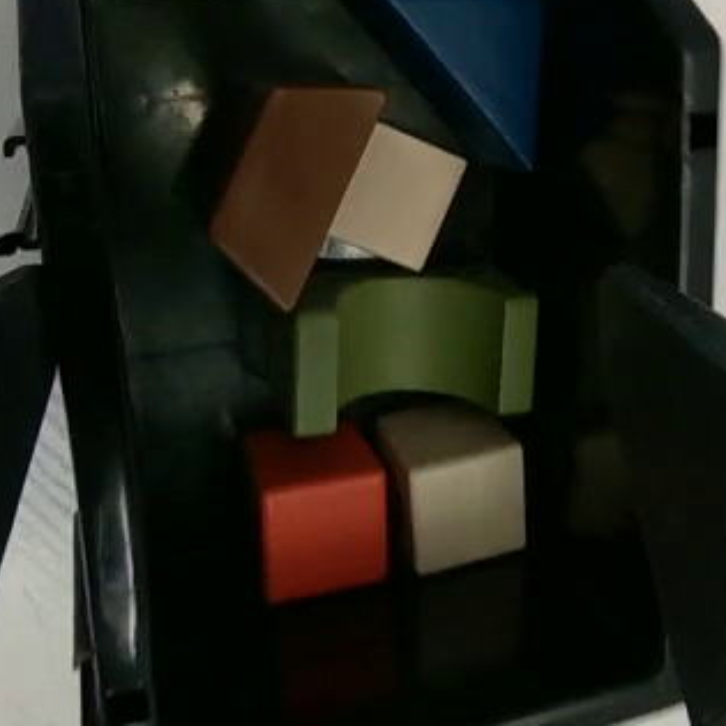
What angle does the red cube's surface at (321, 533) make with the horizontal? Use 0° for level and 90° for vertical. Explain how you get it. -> Normal (right, down, forward): (0.30, 0.34, -0.89)
Up: (0.29, 0.36, -0.89)
Result: 1°.
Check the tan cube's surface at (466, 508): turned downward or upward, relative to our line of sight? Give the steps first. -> Normal (right, down, forward): (0.32, 0.29, -0.90)
Result: Downward.
